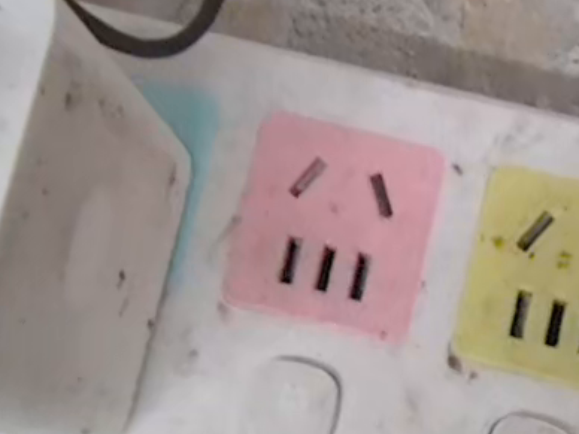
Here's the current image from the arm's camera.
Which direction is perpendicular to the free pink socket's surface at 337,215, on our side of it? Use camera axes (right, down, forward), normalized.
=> (-0.21, -0.23, -0.95)
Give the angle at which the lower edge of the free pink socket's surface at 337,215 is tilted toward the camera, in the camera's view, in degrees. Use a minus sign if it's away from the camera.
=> 14
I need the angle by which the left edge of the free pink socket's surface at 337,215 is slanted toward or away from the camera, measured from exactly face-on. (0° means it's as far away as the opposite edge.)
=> away from the camera by 10°
